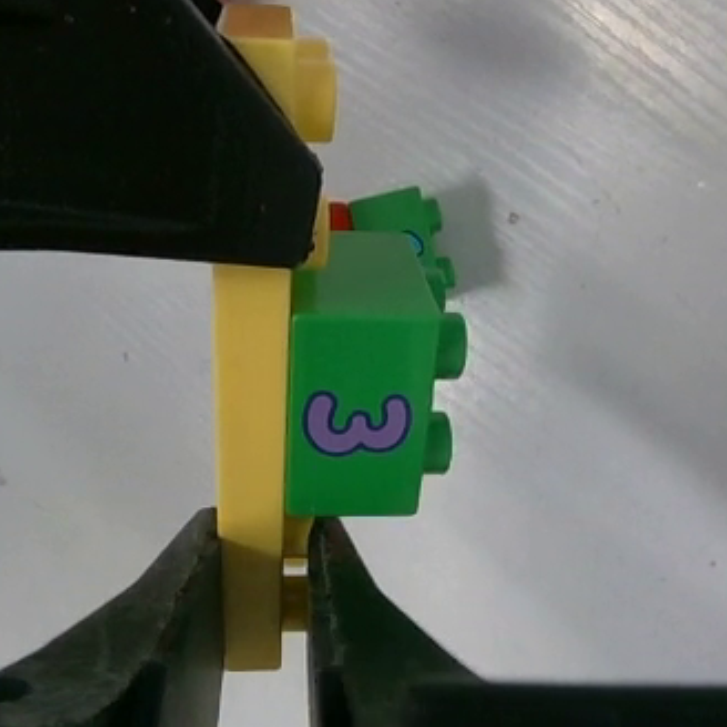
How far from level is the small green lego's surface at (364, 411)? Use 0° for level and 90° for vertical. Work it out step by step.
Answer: Normal (right, down, forward): [0.04, 0.38, -0.93]
Up: [-0.37, 0.15, -0.92]
Result: 27°
